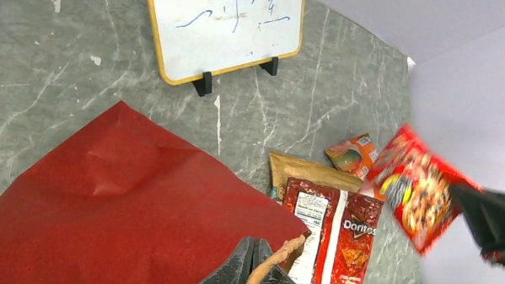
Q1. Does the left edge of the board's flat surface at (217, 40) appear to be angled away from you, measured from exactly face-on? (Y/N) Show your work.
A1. Normal (right, down, forward): x=0.71, y=0.29, z=-0.65
Result: N

